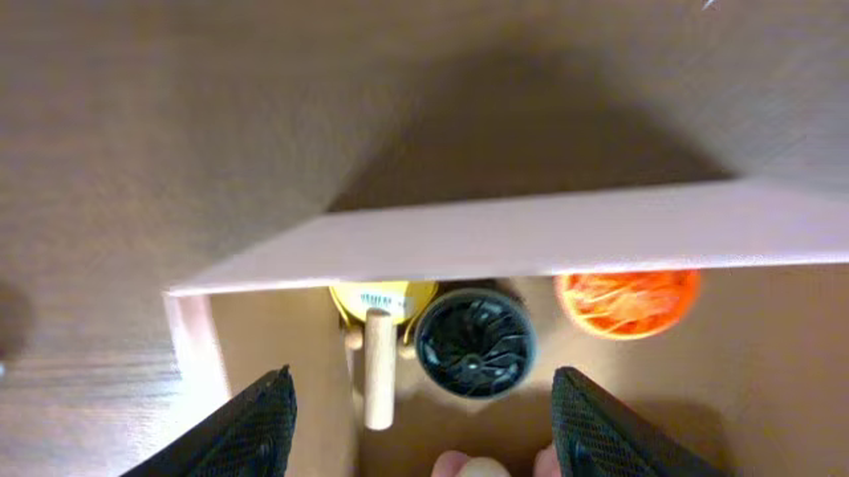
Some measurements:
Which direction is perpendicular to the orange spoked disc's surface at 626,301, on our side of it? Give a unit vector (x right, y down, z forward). (-0.17, 0.17, -0.97)
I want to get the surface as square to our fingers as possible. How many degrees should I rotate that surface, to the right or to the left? Turn it 10° to the right
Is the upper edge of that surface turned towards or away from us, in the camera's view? Towards us
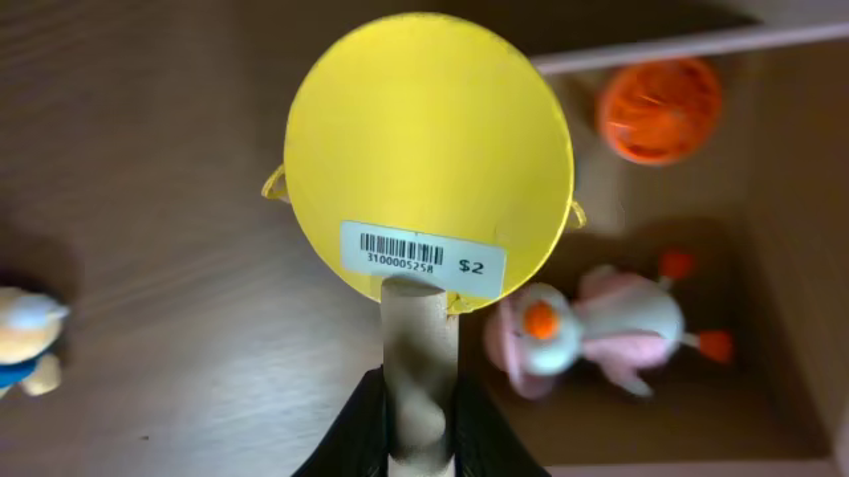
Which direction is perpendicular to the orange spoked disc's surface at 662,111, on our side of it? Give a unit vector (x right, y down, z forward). (-0.07, 0.34, -0.94)
